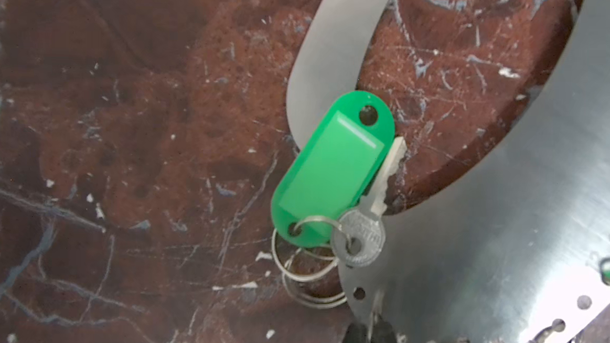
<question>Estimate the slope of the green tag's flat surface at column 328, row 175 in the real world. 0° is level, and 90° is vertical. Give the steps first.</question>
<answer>Normal (right, down, forward): [-0.15, 0.14, -0.98]
Up: [-0.25, 0.15, -0.96]
Result: 6°</answer>
